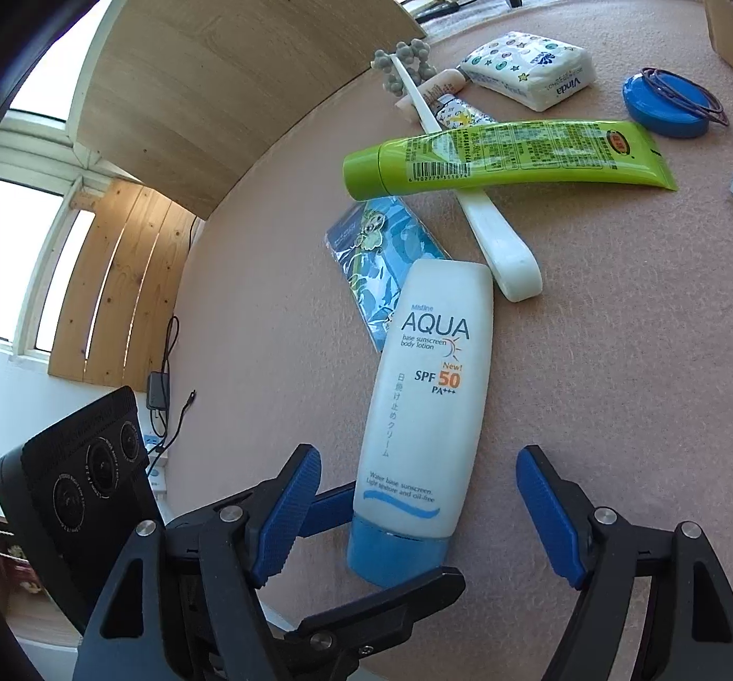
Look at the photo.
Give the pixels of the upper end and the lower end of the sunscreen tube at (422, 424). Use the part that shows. (452, 259) and (389, 588)
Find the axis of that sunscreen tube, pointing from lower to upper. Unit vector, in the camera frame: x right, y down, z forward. [0.21, -0.96, 0.18]
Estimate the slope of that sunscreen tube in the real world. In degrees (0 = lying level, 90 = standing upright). 3°
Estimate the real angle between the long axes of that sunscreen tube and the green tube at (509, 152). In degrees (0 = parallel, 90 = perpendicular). 79°
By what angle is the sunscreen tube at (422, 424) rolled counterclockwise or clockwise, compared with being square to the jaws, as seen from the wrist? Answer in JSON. {"direction": "clockwise", "degrees": 12}
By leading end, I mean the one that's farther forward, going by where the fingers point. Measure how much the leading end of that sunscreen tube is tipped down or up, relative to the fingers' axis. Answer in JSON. {"direction": "up", "degrees": 67}
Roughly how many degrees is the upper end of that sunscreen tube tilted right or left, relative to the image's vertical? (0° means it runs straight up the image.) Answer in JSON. {"direction": "right", "degrees": 11}
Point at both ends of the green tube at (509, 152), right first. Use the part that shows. (675, 159) and (344, 182)
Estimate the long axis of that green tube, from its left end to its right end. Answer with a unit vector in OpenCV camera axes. [0.91, -0.08, -0.42]
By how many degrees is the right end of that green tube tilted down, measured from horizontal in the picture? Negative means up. -4
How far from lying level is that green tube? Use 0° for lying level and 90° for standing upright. 18°
